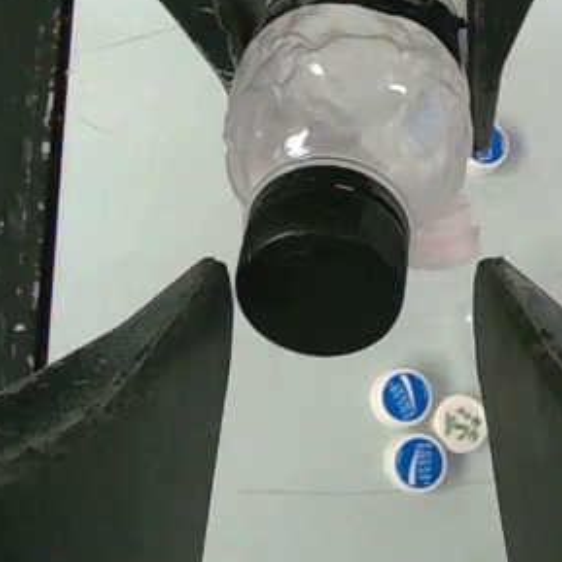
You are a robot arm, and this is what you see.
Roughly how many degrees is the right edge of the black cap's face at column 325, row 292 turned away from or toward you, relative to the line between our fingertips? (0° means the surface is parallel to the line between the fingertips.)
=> Toward by 1°
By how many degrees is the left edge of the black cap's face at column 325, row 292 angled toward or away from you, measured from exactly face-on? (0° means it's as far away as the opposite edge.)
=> Away by 3°
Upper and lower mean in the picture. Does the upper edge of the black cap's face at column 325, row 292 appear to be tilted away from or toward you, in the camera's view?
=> Toward
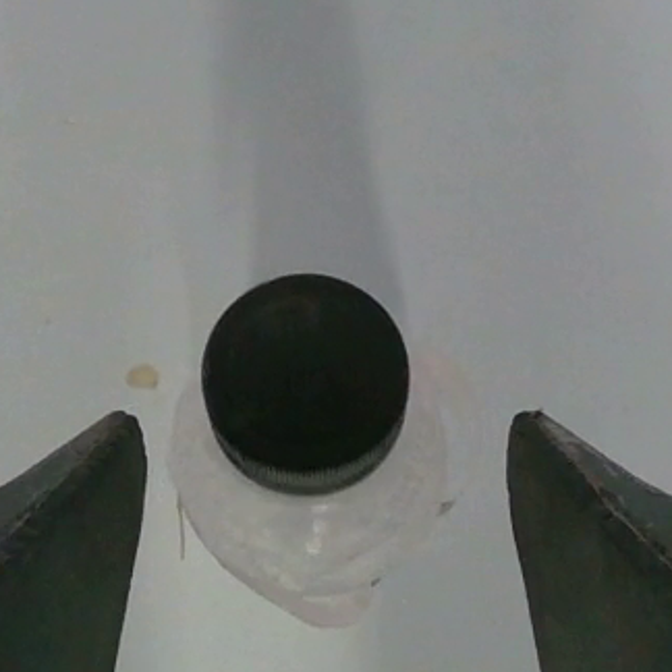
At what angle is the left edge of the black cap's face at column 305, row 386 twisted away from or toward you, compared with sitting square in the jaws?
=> Toward by 6°
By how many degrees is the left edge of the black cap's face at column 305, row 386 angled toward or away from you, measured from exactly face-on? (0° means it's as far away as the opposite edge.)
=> Toward by 4°
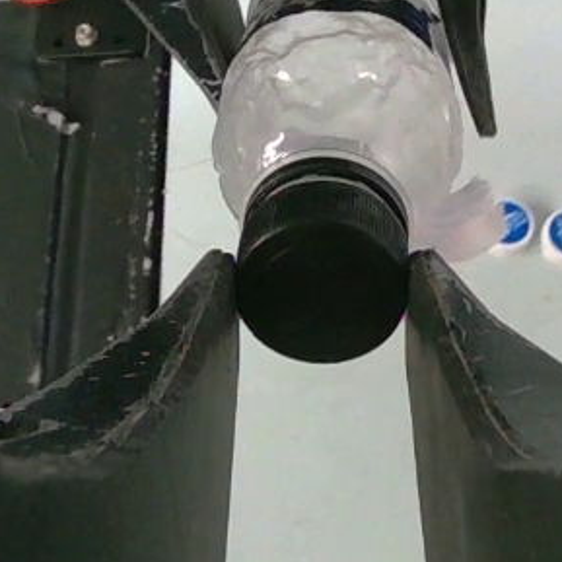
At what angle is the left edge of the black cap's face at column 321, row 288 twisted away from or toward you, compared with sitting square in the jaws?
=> Toward by 4°
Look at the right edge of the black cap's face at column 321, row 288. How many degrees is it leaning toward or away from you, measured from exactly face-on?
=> Away by 4°
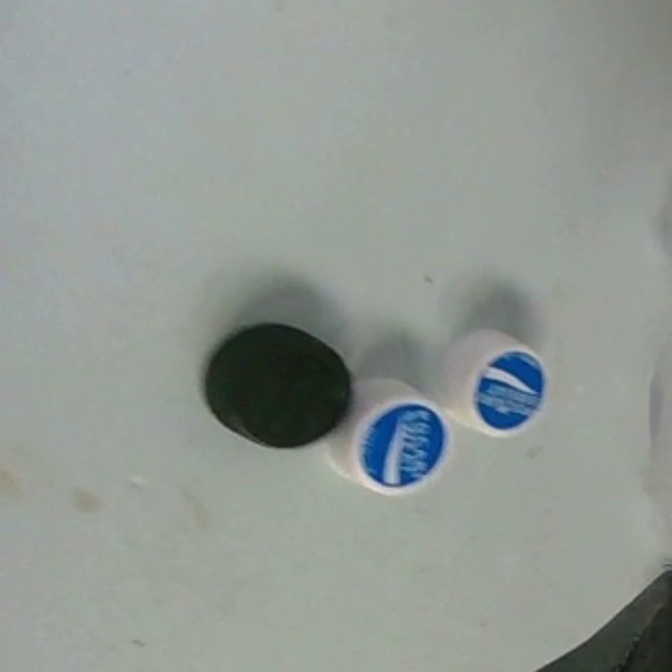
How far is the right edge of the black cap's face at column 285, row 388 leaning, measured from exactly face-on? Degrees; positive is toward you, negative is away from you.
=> -27
